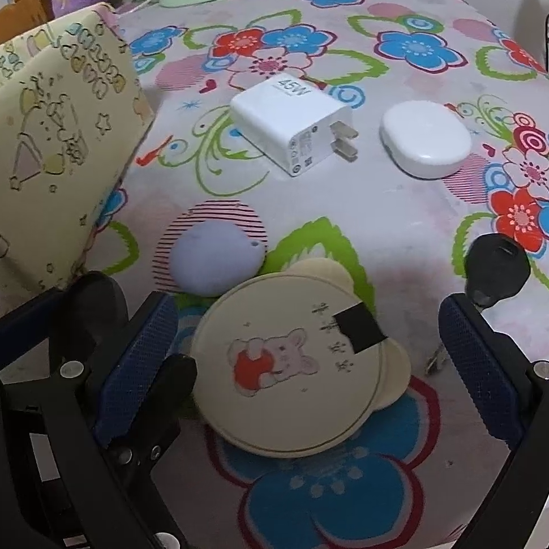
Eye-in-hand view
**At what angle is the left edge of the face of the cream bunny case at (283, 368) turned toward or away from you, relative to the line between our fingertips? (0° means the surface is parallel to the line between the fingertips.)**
away by 5 degrees

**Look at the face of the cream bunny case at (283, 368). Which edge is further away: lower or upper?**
upper

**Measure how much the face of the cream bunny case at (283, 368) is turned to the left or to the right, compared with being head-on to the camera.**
left by 9 degrees

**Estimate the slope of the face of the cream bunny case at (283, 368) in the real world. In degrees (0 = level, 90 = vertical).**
1 degree

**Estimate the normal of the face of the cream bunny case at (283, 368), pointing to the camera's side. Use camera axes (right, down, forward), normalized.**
x=-0.16, y=-0.45, z=-0.88

